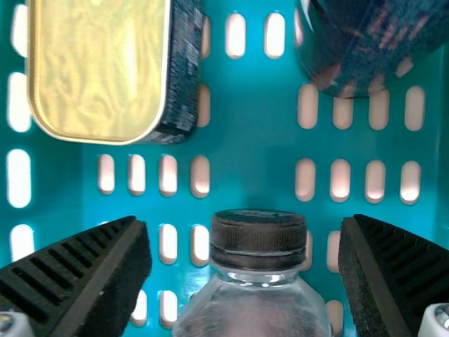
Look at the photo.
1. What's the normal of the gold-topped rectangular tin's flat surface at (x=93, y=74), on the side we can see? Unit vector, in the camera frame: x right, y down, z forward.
x=-0.19, y=0.00, z=-0.98
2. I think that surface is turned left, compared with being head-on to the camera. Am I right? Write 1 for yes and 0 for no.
1
